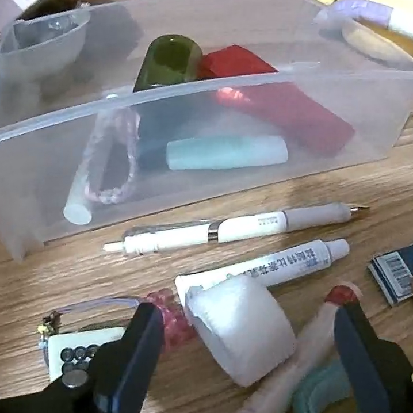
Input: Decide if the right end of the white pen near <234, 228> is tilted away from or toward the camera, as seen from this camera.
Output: Away from the camera
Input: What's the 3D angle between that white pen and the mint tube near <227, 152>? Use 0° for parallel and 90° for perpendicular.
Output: 15°
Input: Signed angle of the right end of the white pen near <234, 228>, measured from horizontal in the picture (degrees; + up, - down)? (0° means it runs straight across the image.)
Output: 9
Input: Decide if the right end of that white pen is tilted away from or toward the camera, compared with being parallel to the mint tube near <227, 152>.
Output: Toward the camera
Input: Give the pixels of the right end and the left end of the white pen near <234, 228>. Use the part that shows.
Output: <366, 208> and <103, 248>
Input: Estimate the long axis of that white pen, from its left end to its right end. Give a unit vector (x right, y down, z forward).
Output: x=0.98, y=-0.13, z=0.11
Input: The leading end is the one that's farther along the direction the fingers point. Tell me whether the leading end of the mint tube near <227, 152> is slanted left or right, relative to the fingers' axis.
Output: Right
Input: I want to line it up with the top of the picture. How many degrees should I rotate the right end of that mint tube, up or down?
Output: Turn it down by 4°
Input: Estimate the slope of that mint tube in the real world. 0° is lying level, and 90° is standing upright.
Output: 10°
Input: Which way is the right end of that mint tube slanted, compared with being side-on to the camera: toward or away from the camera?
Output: Away from the camera
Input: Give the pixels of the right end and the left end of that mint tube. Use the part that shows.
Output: <288, 149> and <166, 157>
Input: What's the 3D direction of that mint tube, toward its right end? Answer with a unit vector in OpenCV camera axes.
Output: x=0.92, y=-0.13, z=0.37
